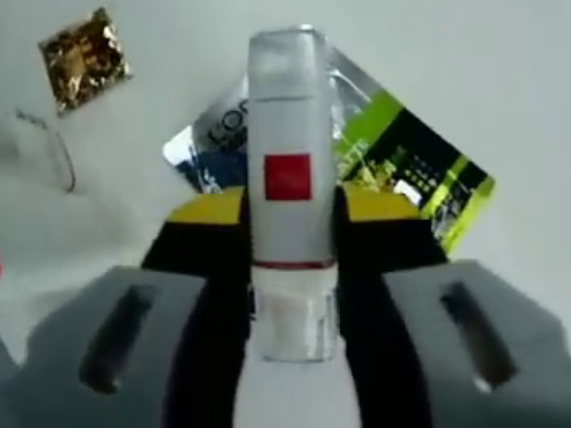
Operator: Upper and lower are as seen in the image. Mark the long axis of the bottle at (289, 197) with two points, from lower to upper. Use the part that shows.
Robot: (292, 361) and (288, 28)
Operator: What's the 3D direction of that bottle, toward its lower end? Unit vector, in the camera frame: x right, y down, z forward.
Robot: x=0.01, y=0.99, z=0.11
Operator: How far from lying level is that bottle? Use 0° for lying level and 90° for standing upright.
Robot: 6°
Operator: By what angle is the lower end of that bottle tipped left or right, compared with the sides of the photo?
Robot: right by 1°
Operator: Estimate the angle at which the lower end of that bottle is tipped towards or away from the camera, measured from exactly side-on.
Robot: away by 5°
